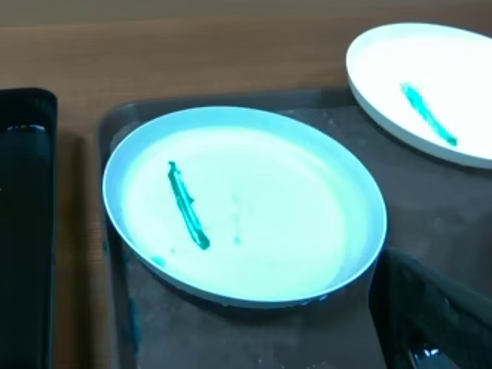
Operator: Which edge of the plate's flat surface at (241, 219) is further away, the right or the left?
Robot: right
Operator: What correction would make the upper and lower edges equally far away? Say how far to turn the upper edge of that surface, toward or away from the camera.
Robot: turn it toward the camera by 43 deg
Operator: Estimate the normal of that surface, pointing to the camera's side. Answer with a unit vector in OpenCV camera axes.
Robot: x=0.12, y=-0.73, z=-0.67
